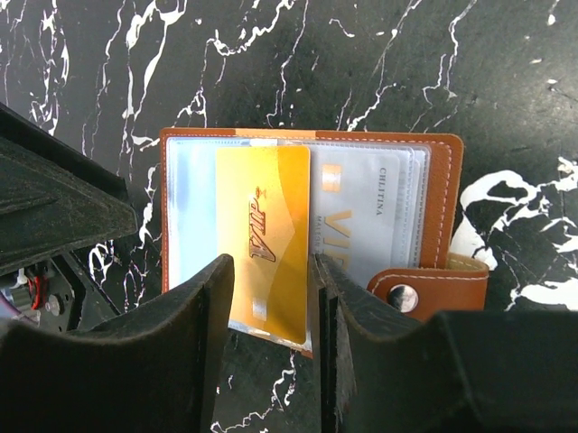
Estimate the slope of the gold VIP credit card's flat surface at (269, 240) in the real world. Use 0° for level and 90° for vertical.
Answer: 0 deg
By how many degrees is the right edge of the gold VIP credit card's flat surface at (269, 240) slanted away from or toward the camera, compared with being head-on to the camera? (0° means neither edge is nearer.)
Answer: toward by 38 deg
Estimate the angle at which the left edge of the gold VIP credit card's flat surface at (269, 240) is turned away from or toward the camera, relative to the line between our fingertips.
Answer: away by 36 deg
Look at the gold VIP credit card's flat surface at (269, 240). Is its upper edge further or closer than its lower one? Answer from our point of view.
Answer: closer
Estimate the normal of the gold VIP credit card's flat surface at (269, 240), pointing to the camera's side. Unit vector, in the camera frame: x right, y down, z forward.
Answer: [-0.56, 0.12, -0.82]
